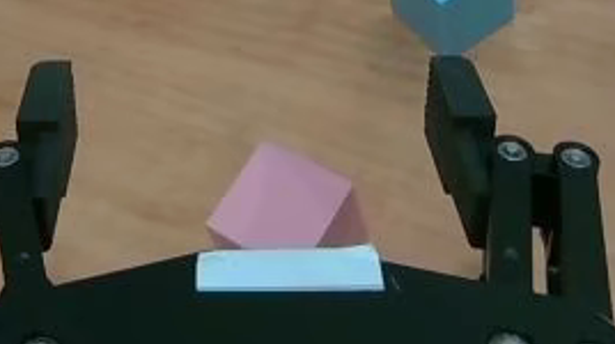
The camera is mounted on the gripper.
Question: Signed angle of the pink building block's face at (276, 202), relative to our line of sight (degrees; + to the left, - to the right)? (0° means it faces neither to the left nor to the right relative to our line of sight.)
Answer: 13

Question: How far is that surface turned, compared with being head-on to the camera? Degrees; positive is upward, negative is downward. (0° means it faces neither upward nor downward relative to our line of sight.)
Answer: 29

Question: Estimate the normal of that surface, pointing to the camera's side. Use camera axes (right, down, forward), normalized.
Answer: [-0.17, -0.50, -0.85]

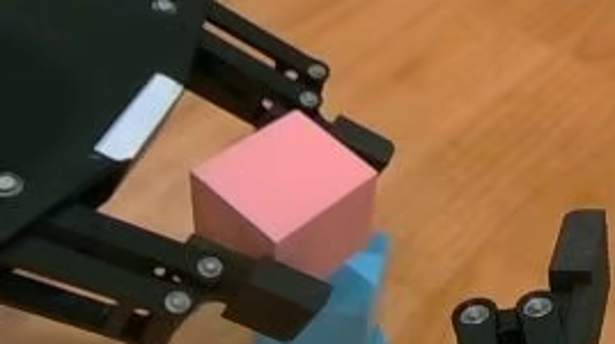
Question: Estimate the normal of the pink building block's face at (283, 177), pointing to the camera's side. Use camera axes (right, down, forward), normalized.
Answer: [-0.02, -0.62, -0.78]

